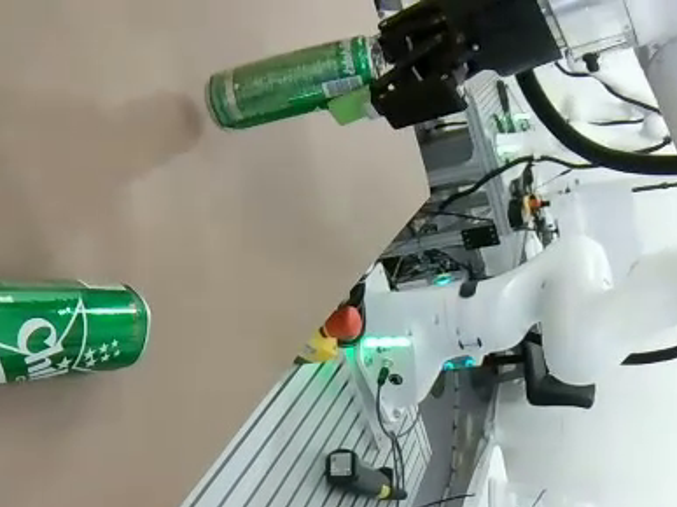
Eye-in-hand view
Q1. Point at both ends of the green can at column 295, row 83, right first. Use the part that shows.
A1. column 381, row 57 and column 210, row 113

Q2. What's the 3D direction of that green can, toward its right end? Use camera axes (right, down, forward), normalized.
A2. [0.93, -0.22, -0.30]

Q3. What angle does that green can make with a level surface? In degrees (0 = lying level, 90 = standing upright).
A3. 83°.

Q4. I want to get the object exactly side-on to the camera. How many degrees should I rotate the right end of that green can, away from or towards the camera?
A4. Turn it away from the camera by 17°.

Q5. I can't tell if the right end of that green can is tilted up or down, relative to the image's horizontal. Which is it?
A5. Up.

